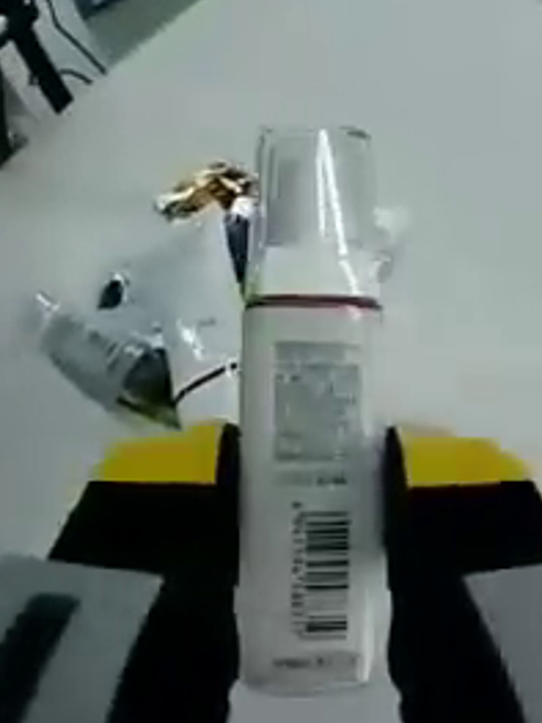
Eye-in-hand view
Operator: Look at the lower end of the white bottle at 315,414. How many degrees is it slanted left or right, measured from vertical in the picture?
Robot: 0°
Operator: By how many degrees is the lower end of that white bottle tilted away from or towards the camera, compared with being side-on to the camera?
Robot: towards by 6°
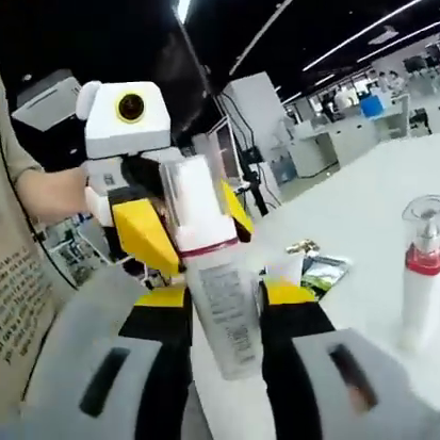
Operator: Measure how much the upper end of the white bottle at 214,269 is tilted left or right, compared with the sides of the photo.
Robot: left by 17°
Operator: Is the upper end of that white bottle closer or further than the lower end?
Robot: closer
